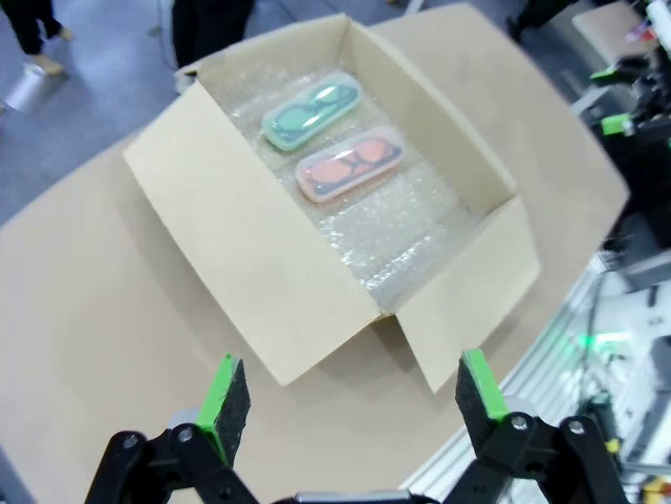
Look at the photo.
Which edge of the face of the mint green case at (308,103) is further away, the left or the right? Right
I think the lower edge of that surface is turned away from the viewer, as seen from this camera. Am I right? No
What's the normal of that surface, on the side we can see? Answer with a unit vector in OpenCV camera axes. (0.19, -0.29, -0.94)
